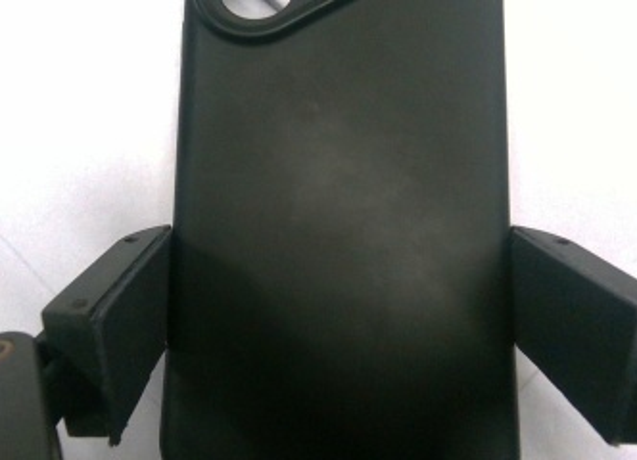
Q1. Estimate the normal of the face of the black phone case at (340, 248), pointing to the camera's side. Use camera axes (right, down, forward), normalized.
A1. x=0.01, y=-0.07, z=-1.00

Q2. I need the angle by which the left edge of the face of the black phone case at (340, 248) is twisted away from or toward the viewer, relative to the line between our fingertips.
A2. 3° away from the viewer.

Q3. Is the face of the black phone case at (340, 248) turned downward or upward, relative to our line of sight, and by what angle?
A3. 2° upward.

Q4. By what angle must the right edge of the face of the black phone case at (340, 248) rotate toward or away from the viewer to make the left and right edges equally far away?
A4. Turn it 4° toward the viewer.

